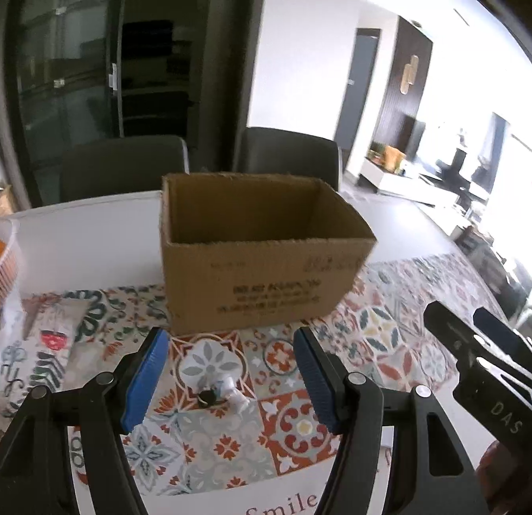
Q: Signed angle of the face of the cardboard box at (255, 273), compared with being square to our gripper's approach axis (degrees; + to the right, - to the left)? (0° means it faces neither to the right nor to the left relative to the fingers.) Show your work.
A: Normal (right, down, forward): (0.26, 0.70, -0.66)
Fingers: (-0.15, -0.22, 0.96)
Result: 11
